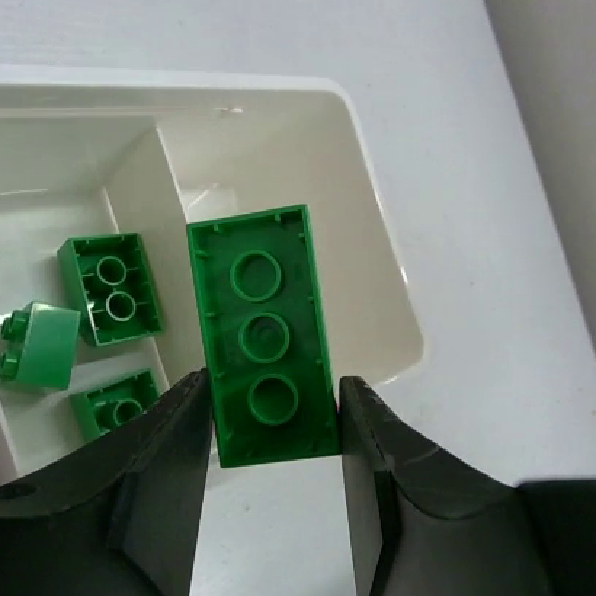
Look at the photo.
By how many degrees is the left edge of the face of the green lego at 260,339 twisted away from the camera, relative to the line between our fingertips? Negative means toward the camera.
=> 3
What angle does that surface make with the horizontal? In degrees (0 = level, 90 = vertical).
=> 44°
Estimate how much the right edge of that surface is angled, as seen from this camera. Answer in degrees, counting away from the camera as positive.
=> -8
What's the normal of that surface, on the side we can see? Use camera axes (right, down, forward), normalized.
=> (-0.08, -0.08, -0.99)
